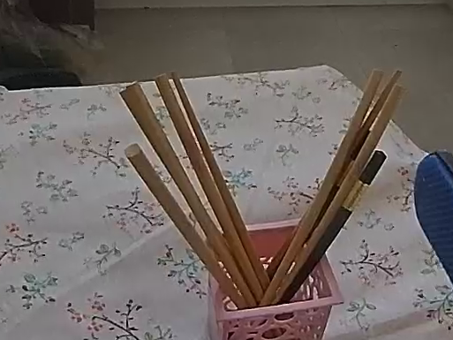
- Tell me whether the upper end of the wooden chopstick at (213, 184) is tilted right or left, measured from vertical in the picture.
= left
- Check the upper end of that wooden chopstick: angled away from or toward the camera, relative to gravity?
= away
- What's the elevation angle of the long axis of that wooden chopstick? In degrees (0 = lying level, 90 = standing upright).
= 52°
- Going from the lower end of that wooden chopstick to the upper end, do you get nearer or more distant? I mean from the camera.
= nearer
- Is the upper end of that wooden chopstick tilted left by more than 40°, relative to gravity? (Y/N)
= N
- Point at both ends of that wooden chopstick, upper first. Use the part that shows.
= (164, 73) and (264, 294)
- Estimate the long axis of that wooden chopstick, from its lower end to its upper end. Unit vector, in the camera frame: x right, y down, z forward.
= (-0.39, -0.89, -0.23)
